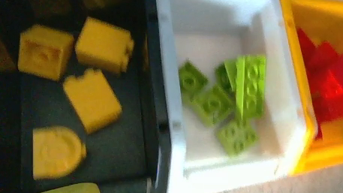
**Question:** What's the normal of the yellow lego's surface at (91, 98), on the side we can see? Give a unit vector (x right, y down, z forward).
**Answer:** (0.20, -0.28, -0.94)

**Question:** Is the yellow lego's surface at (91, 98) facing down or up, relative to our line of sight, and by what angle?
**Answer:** 16 degrees up

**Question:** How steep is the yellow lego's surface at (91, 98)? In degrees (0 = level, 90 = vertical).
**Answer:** 2 degrees

